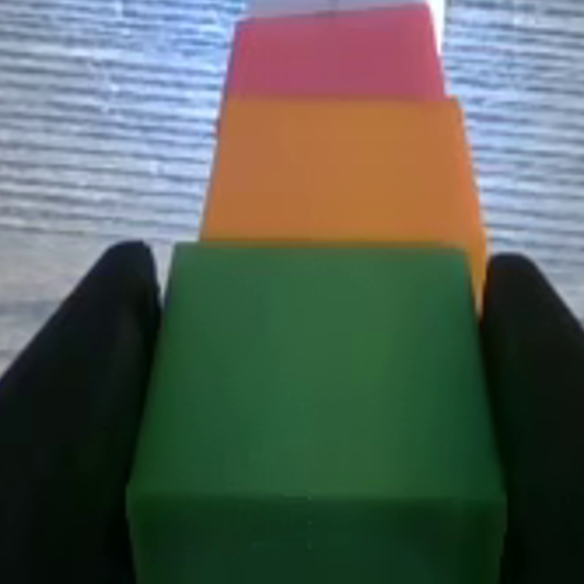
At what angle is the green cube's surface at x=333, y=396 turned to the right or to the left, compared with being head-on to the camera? 0 degrees.
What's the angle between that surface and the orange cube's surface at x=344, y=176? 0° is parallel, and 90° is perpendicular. 3 degrees.
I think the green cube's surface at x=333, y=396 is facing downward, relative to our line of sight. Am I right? No.
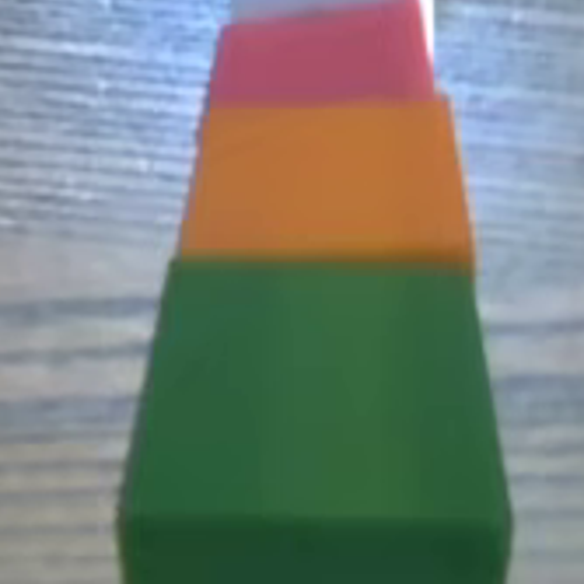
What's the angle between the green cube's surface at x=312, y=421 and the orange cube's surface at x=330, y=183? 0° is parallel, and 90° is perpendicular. 1 degree.
